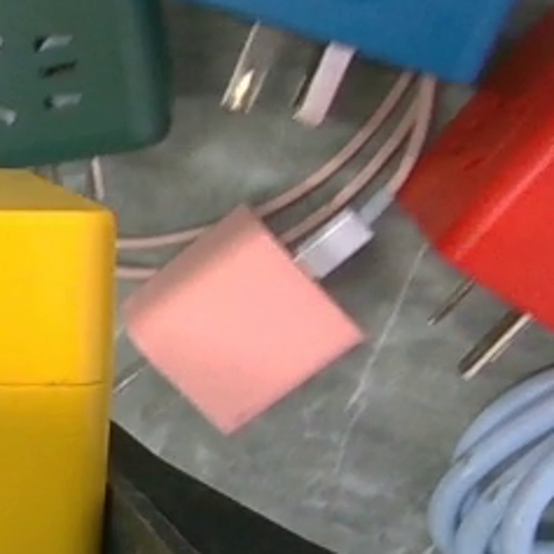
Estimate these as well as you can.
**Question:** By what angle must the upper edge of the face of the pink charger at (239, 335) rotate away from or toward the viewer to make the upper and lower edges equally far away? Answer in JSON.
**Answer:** {"turn": "away", "degrees": 23}

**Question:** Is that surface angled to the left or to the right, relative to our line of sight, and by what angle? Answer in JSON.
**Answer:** {"direction": "right", "degrees": 10}

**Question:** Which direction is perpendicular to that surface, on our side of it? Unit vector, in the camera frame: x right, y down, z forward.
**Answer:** x=0.19, y=0.33, z=-0.92

